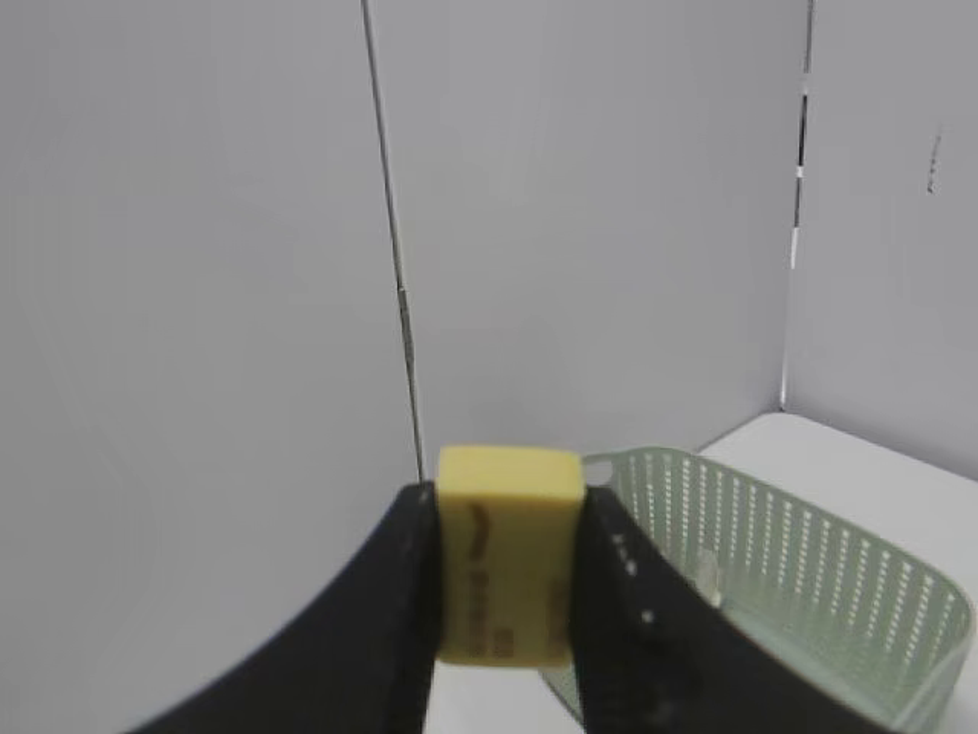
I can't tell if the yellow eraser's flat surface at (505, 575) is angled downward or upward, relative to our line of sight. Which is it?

Downward

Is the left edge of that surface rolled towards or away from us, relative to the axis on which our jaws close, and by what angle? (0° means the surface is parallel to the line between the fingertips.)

Away from us by 1°

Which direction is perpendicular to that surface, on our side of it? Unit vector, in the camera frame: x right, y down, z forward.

x=-0.02, y=0.39, z=-0.92

